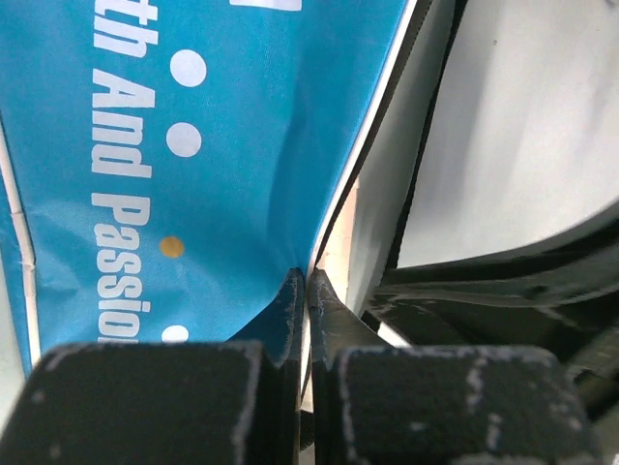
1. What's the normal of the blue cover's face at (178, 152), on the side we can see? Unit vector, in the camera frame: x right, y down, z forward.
[0.15, 0.27, -0.95]
